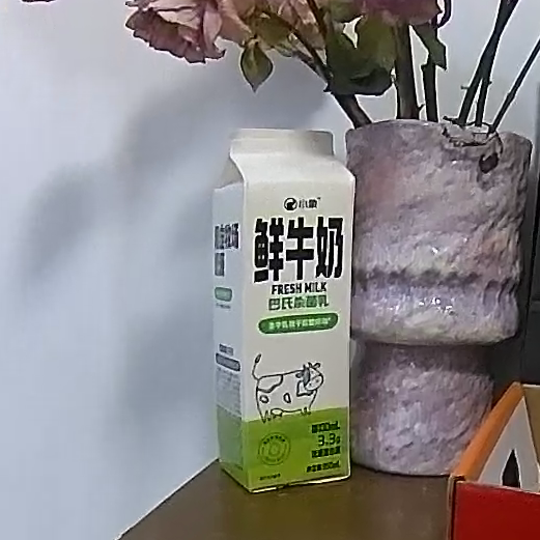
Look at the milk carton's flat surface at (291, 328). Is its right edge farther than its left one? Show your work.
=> Normal (right, down, forward): (0.32, 0.02, -0.95)
Result: yes
